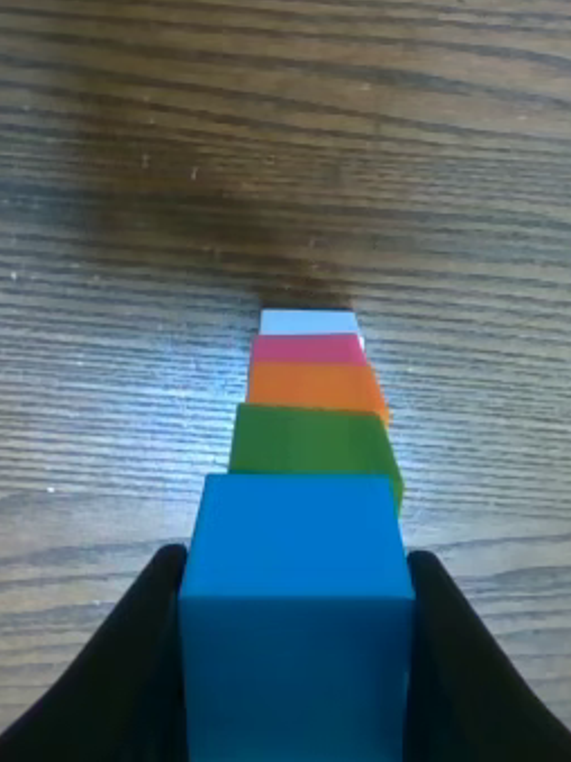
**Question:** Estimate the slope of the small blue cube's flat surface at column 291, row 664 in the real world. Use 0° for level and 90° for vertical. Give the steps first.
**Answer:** Normal (right, down, forward): x=0.01, y=0.26, z=-0.96
Up: x=0.01, y=0.32, z=-0.95
Result: 3°.

